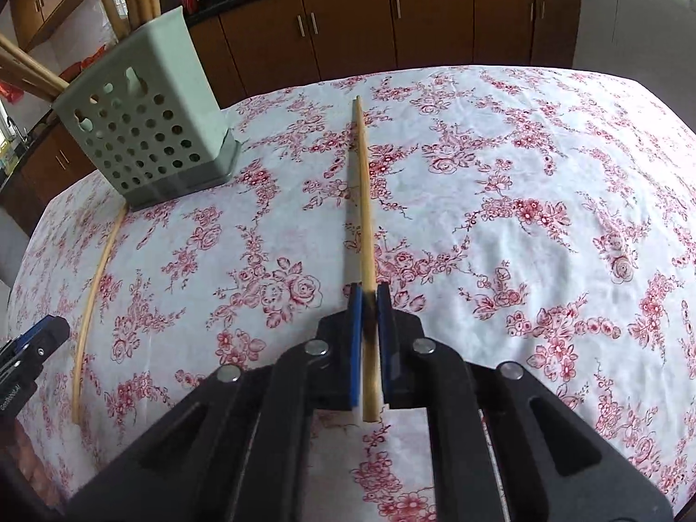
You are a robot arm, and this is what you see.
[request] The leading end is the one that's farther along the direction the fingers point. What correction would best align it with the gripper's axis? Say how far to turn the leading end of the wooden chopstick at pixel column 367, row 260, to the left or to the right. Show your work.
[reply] Ends: upper column 361, row 96; lower column 374, row 421
Axis, lower to upper (right, down, forward): [0.01, -0.84, 0.55]
Fingers: [0.07, -0.38, 0.92]
Result: turn it 3° to the right
